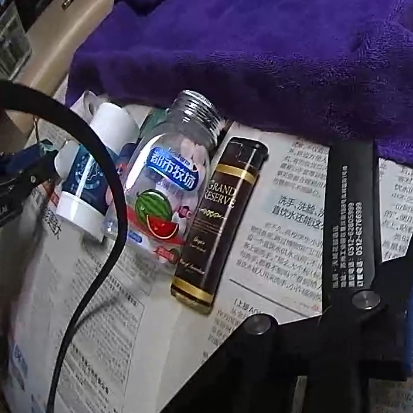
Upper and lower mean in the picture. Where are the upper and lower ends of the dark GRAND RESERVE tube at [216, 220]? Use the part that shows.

[252, 137] and [189, 305]

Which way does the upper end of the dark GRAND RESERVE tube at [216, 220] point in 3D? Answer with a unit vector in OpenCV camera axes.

(0.42, -0.89, 0.18)

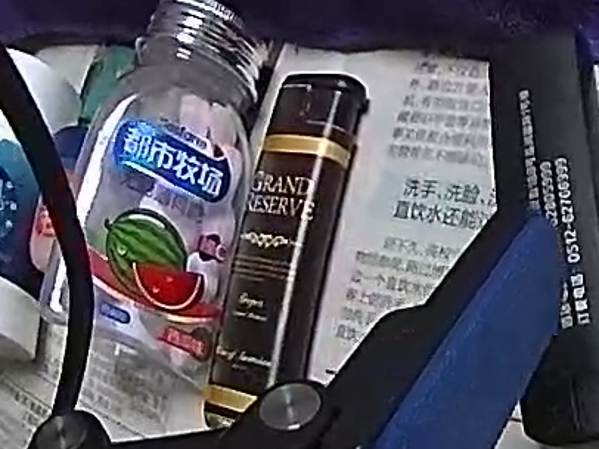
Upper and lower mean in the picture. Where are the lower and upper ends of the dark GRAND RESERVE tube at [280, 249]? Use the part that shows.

[244, 433] and [332, 68]

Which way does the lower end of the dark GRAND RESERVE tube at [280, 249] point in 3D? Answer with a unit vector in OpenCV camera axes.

(-0.29, 0.93, -0.24)

